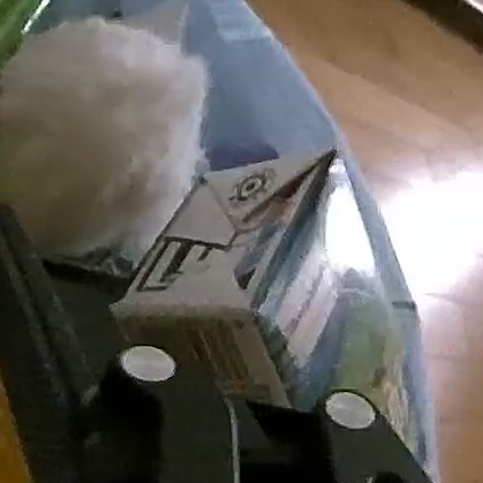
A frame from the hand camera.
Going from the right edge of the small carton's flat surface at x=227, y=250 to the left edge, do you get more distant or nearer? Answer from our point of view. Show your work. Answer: Normal (right, down, forward): [-0.40, -0.70, -0.59]
Result: more distant
